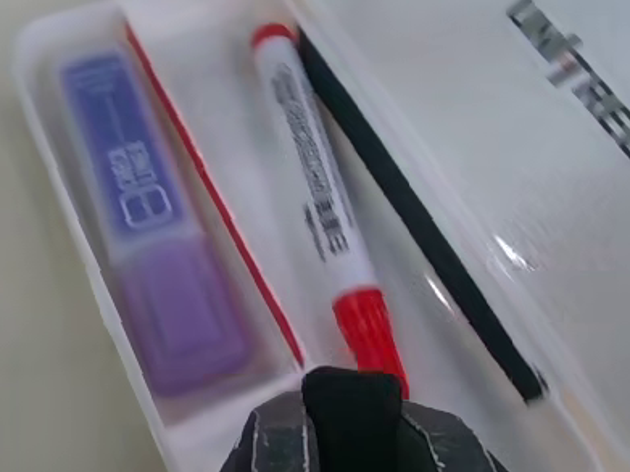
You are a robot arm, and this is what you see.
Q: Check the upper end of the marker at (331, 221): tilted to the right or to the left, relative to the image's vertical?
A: left
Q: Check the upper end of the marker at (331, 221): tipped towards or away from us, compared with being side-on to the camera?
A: away
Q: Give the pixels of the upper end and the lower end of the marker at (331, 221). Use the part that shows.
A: (267, 24) and (390, 402)
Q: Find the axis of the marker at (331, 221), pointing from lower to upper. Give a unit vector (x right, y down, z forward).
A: x=-0.26, y=-0.84, z=0.48
